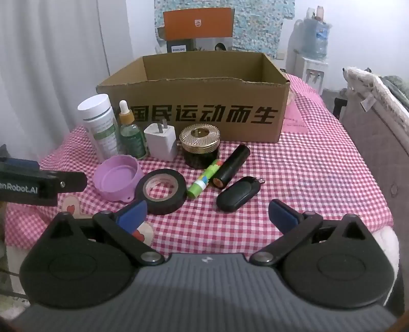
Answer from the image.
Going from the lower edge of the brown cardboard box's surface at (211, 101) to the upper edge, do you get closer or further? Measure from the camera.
closer
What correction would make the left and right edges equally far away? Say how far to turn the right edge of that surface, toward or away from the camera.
turn it 4° away from the camera
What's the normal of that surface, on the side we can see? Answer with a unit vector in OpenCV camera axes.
x=-0.09, y=0.74, z=-0.67
